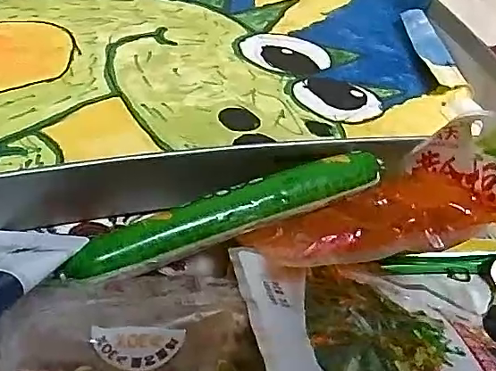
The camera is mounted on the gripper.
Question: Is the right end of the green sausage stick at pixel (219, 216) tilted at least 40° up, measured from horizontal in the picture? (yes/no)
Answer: no

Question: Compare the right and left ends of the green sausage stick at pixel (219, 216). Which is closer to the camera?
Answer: left

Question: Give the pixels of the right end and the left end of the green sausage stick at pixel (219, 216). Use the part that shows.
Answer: (380, 162) and (60, 276)

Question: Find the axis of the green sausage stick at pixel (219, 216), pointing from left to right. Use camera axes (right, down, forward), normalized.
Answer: [0.85, -0.31, 0.42]

